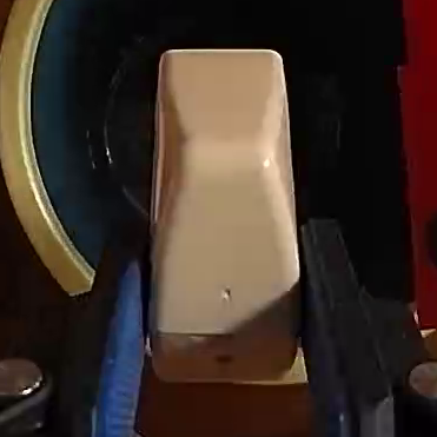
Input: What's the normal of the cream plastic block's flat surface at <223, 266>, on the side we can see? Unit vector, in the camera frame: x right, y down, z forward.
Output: [0.01, -0.02, -1.00]
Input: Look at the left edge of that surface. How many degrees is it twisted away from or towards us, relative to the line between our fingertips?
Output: 1° away
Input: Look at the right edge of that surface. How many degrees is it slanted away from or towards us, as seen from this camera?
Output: 1° away
